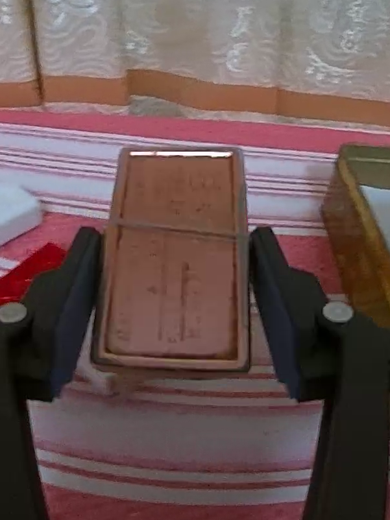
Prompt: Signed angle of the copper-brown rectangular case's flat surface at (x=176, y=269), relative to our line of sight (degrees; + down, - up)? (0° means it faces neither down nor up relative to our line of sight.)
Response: -21

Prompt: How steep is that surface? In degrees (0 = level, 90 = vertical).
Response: 23 degrees.

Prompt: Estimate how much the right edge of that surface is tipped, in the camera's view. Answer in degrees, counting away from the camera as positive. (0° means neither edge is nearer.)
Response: -3

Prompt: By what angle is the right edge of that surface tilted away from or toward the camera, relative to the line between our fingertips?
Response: Toward by 4 degrees.

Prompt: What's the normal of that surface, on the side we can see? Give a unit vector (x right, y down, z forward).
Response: (-0.01, -0.39, -0.92)

